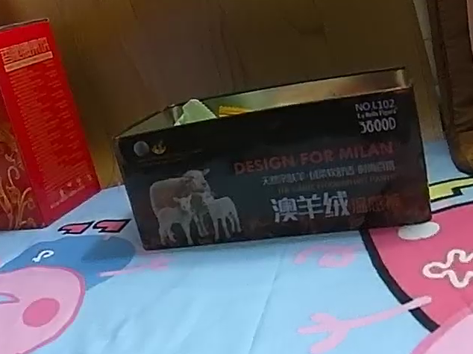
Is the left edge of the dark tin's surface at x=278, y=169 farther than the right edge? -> yes
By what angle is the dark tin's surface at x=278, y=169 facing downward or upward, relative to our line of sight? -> 16 deg down
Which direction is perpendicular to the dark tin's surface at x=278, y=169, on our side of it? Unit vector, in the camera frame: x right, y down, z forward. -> (-0.24, 0.29, -0.93)
